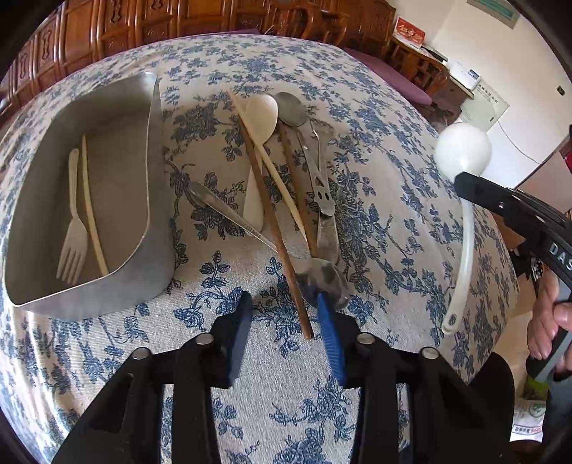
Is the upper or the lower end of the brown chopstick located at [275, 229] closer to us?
the lower end

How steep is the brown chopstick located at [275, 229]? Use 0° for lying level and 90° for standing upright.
1 deg

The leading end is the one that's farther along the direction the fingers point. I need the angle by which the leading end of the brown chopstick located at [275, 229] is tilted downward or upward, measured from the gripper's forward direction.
upward by 52 deg

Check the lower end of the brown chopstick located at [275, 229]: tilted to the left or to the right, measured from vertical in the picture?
to the right

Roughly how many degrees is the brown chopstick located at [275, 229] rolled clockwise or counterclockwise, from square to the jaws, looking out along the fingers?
counterclockwise by 21 deg

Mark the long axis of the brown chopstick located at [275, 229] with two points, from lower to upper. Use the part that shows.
[310, 339] and [240, 119]

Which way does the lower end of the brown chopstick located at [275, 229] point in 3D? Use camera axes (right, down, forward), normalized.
[0.29, 0.87, -0.40]

